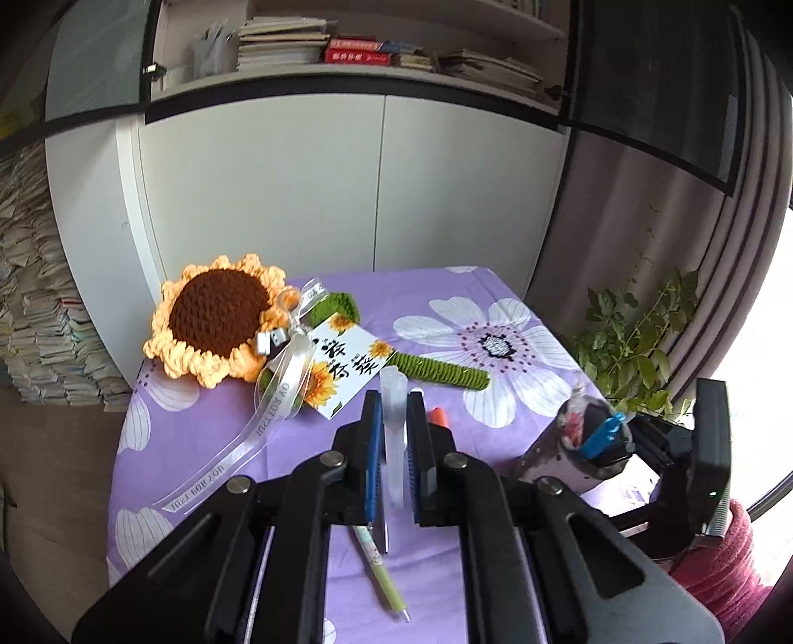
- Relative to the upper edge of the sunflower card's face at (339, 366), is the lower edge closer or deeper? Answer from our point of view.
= closer
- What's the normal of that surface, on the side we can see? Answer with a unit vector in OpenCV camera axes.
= [0.15, -0.70, -0.70]
